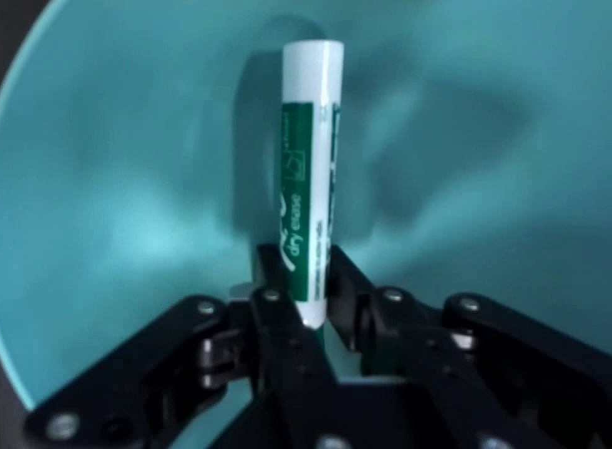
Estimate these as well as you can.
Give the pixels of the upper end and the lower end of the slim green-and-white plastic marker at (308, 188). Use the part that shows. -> (314, 40) and (301, 328)
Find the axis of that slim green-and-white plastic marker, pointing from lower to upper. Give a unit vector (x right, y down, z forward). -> (0.04, -0.98, -0.21)
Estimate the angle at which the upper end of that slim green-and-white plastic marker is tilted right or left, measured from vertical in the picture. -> right by 3 degrees
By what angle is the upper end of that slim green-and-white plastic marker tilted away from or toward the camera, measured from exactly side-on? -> toward by 8 degrees
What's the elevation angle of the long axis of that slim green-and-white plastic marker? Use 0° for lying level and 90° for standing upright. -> 2 degrees
